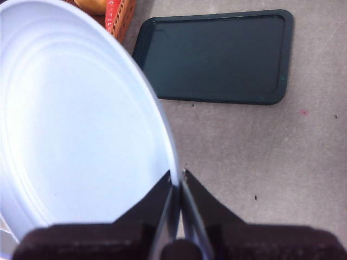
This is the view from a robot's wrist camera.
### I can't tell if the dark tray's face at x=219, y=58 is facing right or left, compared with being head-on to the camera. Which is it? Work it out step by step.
Normal (right, down, forward): [-0.32, -0.33, -0.89]
Result: left

